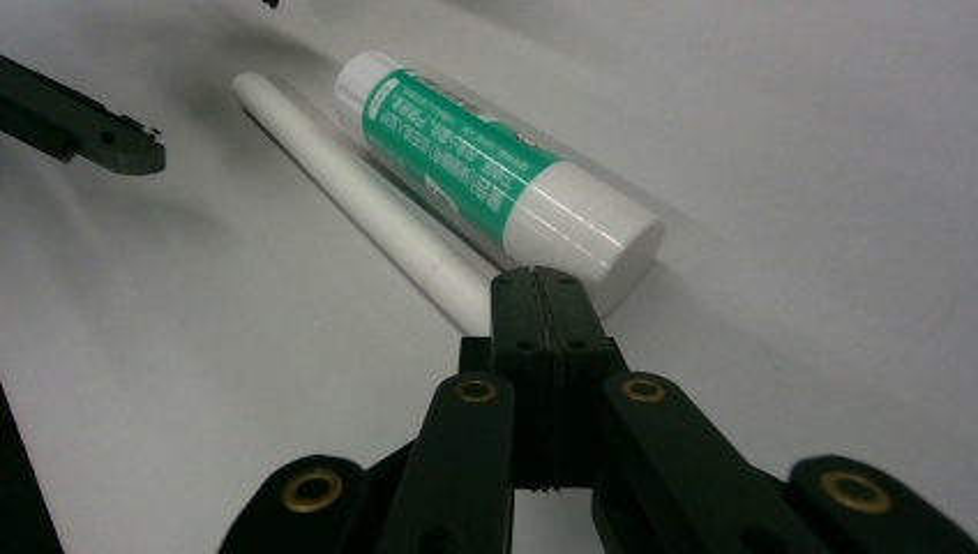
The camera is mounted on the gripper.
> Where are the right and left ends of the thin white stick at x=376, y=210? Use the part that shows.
x=494, y=326 and x=238, y=75
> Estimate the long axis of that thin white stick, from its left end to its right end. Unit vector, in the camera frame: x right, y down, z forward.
(0.65, 0.60, -0.46)
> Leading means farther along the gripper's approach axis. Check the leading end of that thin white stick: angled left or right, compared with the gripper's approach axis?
Left.
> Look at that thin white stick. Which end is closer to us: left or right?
The right end.
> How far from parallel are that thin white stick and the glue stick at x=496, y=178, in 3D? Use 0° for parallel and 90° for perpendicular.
5 degrees.
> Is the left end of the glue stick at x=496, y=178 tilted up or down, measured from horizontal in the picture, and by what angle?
Up by 32 degrees.
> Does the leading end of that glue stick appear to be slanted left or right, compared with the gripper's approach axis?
Left.
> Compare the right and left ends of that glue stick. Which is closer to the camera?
The right end.
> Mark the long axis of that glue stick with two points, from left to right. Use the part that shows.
x=337, y=80 and x=646, y=272
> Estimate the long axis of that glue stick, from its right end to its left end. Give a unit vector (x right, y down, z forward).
(-0.71, -0.54, 0.45)
